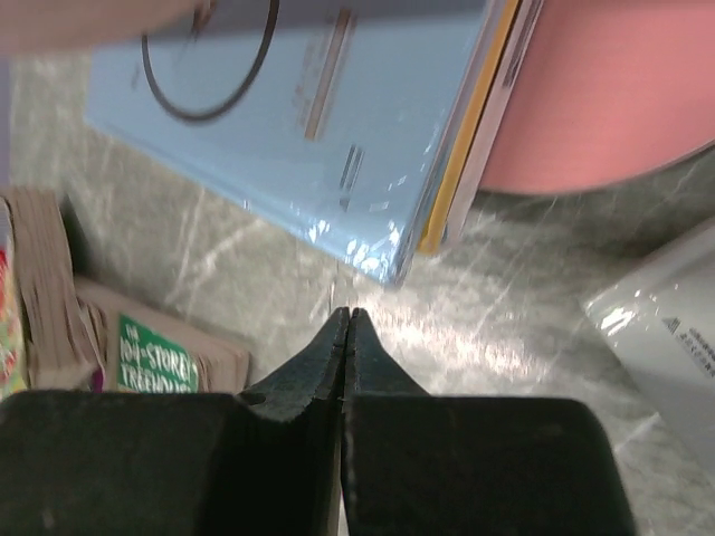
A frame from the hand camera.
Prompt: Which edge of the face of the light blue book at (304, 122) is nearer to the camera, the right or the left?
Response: right

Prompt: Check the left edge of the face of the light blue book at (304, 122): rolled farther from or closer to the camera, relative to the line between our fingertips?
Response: farther

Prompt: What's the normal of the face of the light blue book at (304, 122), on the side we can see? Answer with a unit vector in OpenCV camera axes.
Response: [-0.57, 0.07, -0.82]

